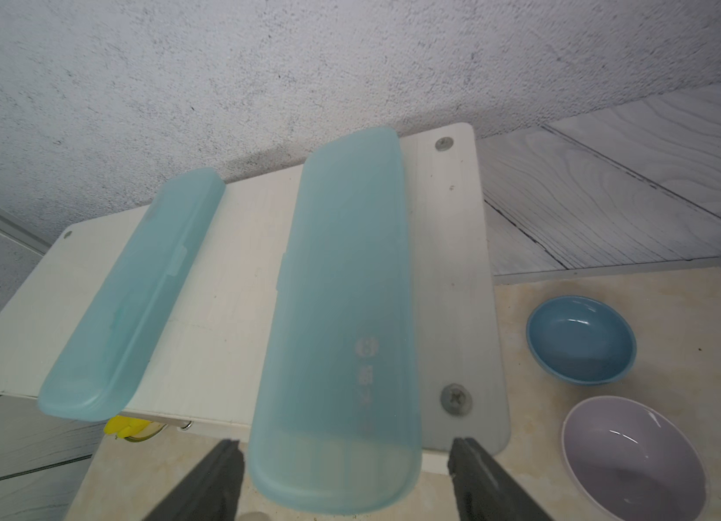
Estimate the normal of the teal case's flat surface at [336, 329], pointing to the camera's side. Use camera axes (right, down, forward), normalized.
[-0.35, -0.53, -0.77]

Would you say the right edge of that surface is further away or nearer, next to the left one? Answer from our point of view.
nearer

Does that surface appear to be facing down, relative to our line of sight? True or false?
false

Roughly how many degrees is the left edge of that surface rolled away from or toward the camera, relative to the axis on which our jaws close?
away by 22 degrees

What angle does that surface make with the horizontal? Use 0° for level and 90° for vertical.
2 degrees

